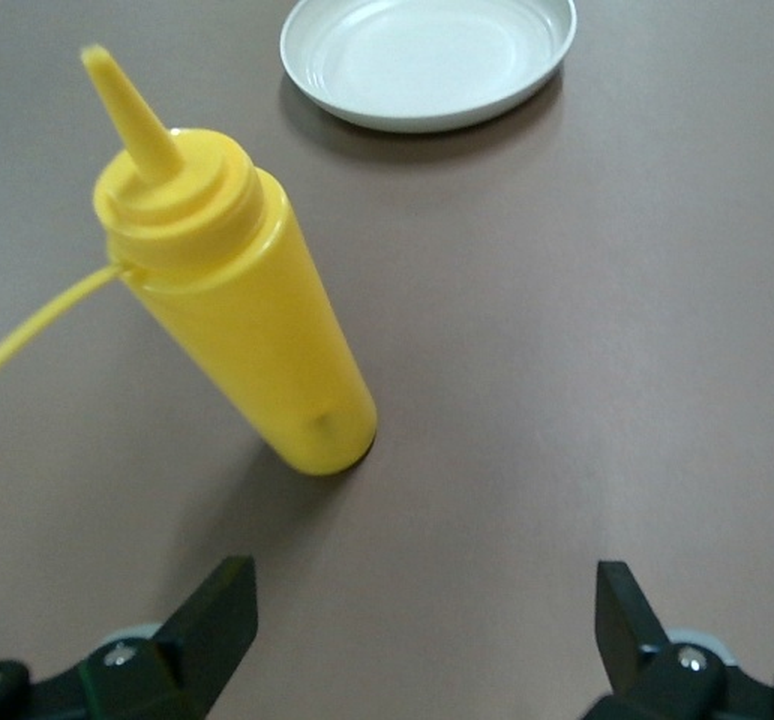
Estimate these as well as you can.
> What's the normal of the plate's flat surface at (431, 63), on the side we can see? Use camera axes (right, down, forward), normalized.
(-0.17, -0.51, -0.84)
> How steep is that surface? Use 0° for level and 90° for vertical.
1°
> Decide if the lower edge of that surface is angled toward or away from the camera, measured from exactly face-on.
toward
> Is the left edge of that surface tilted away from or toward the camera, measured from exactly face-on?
away
